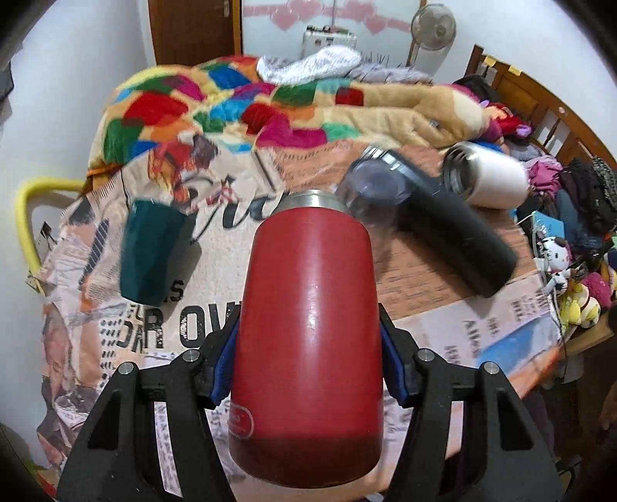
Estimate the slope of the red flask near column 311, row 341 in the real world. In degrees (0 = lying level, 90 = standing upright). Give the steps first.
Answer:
Ends: upper column 315, row 190; lower column 306, row 488
Axis, lower to upper (right, down, forward): x=0.04, y=-0.84, z=0.53
Up: x=0.04, y=-0.49, z=-0.87
Result: 3 degrees
